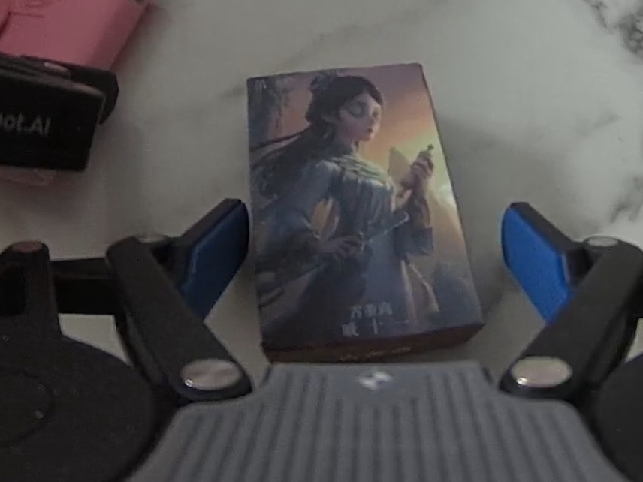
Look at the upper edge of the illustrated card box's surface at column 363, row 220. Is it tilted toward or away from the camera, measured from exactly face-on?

away from the camera

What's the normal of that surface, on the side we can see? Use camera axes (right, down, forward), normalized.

x=-0.03, y=-0.39, z=-0.92

